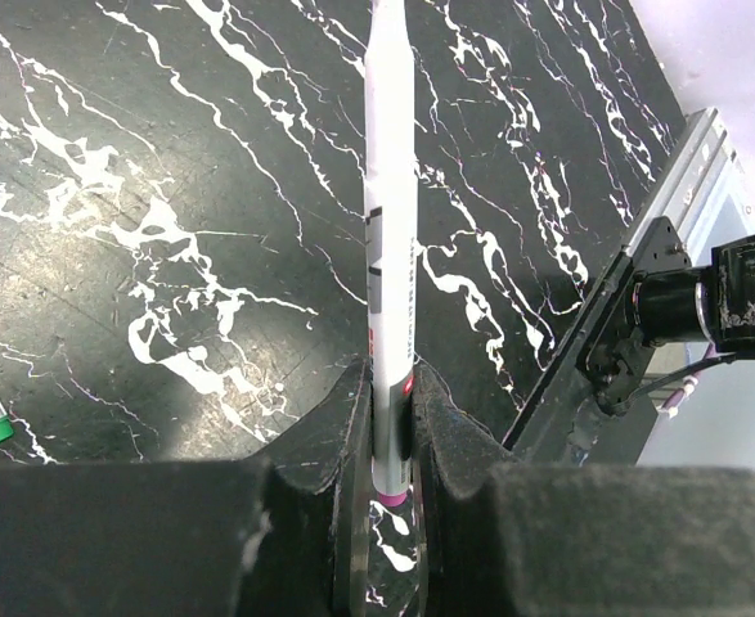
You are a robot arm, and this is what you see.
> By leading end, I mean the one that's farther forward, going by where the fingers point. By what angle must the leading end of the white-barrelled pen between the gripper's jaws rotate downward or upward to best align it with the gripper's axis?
Turn it down by 73 deg
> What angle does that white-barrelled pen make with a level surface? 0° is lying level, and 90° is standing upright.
32 deg
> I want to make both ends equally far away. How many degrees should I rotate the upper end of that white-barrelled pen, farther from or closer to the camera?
Turn it farther from the camera by 35 deg
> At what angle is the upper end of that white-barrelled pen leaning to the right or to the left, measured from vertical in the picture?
0 deg
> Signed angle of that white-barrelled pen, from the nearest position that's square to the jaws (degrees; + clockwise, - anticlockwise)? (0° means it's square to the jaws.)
1
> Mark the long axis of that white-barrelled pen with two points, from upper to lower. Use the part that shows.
(392, 0) and (389, 505)
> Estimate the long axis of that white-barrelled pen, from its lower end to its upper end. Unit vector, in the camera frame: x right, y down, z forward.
[-0.01, -0.84, -0.54]
